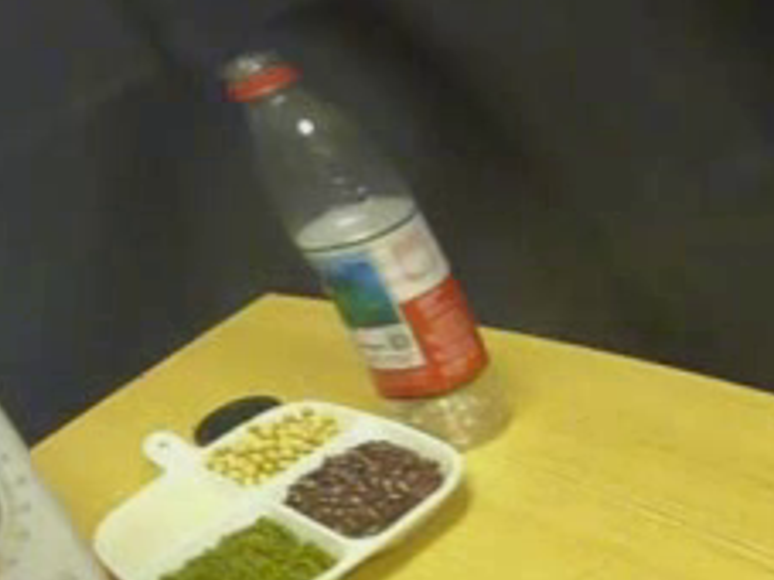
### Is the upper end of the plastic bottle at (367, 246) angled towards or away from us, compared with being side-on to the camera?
towards

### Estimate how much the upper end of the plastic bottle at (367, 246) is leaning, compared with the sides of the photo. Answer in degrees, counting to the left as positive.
30

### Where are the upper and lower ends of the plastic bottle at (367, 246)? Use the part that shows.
(242, 56) and (467, 447)

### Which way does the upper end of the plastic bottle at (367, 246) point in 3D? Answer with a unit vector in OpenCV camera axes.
(-0.38, -0.90, -0.20)

